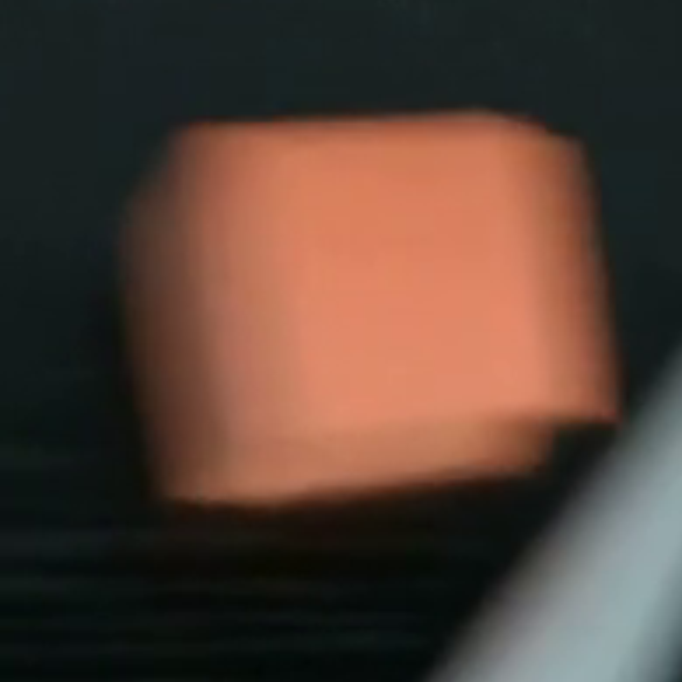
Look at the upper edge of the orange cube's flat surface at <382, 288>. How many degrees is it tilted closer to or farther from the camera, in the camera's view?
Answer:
19 degrees farther
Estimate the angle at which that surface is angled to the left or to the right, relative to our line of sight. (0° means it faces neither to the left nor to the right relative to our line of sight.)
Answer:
15 degrees right
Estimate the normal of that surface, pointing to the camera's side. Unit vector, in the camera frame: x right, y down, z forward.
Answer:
[0.23, -0.30, -0.93]
